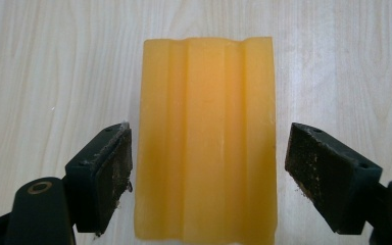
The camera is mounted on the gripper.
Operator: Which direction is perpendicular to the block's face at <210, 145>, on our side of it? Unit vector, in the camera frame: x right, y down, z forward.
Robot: (-0.06, -0.14, -0.99)
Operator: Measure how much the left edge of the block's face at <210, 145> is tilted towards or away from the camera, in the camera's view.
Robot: 0°
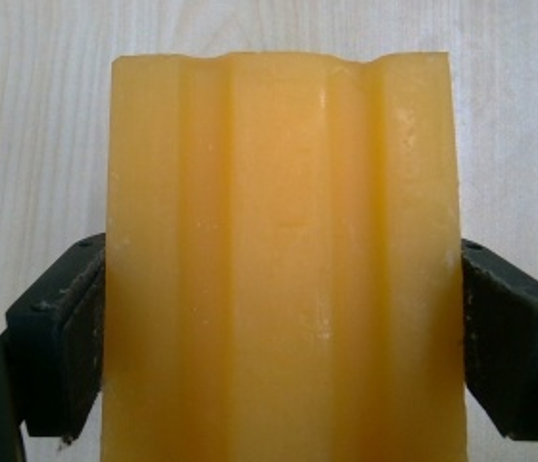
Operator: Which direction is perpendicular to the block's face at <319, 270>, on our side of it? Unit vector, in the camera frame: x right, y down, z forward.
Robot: (0.11, -0.06, -0.99)
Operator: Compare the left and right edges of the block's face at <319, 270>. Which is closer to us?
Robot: Left
